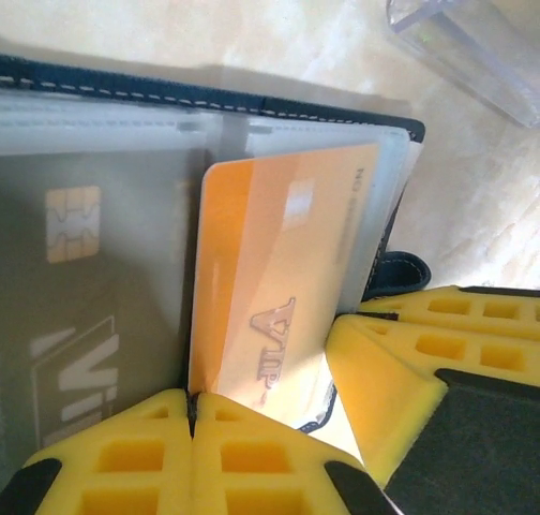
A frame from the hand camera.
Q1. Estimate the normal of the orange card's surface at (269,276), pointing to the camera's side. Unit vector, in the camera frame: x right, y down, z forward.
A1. x=0.70, y=0.36, z=-0.62

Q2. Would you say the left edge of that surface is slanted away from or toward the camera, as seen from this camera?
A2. toward

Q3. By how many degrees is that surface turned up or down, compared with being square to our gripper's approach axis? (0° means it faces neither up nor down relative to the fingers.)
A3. 0°

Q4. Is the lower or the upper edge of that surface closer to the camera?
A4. upper

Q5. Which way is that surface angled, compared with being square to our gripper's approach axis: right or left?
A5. right

